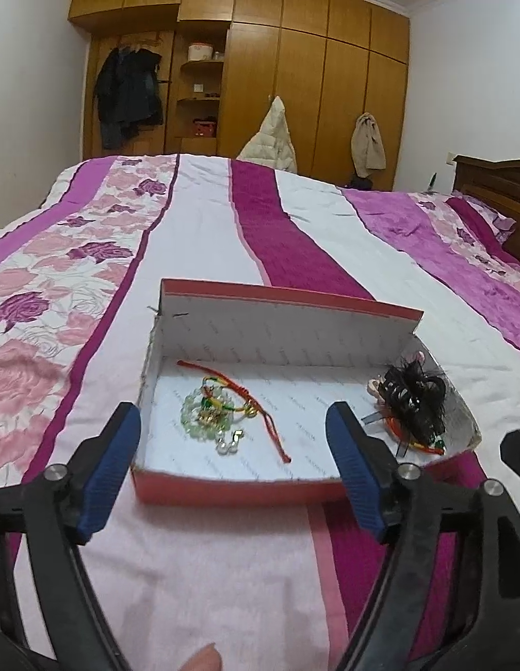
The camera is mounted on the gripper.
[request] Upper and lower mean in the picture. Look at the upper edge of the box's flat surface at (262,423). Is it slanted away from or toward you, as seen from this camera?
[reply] away
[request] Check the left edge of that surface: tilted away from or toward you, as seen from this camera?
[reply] toward
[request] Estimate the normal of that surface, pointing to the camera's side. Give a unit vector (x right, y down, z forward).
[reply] (0.17, -0.82, -0.54)
